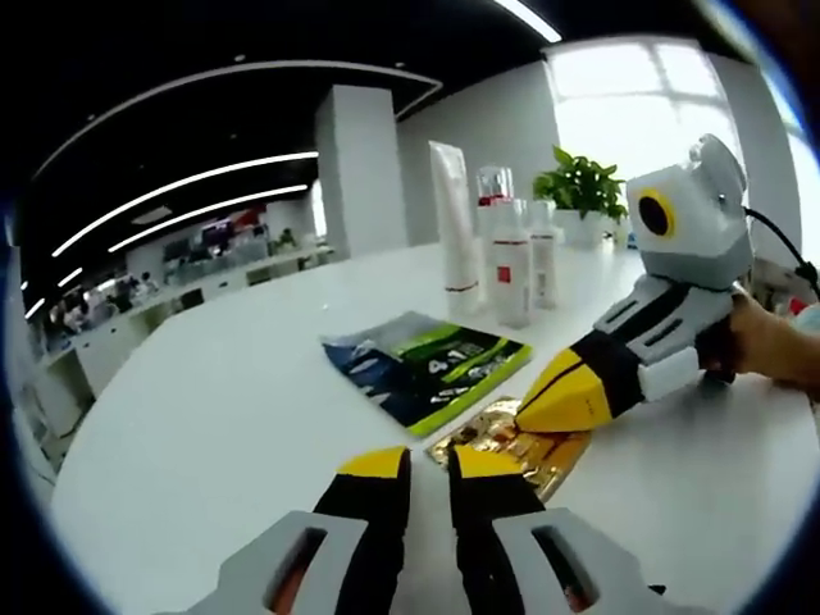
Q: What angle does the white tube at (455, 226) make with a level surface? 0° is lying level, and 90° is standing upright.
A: 89 degrees
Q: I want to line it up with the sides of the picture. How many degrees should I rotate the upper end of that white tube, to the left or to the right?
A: turn it 7 degrees to the right
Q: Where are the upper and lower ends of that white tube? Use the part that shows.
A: (444, 139) and (464, 315)
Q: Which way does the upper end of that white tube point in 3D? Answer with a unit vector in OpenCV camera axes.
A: (-0.14, -0.94, -0.30)
